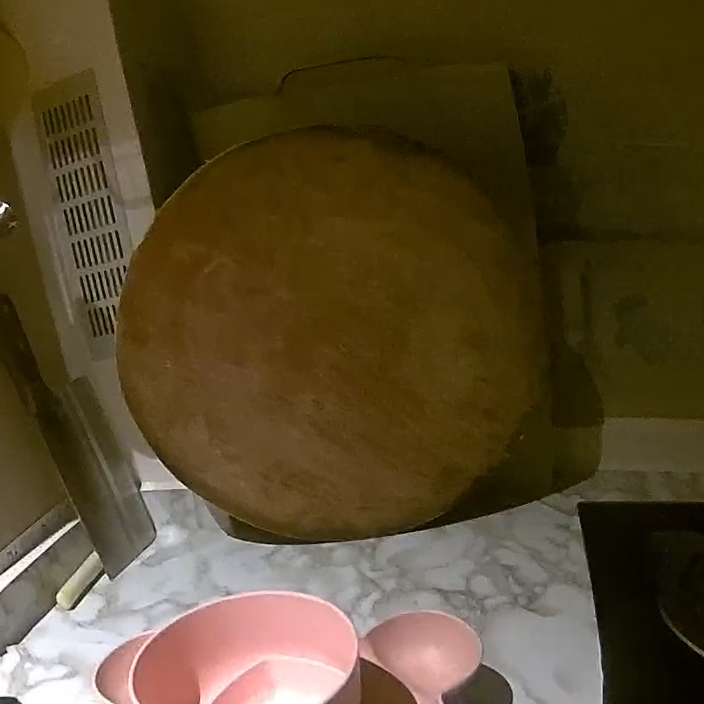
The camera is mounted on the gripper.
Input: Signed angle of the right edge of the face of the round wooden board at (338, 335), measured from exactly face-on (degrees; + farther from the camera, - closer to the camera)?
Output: 2
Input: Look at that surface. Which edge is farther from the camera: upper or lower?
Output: Lower
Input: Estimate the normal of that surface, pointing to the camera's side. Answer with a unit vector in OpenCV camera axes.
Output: (0.06, 0.25, -0.97)
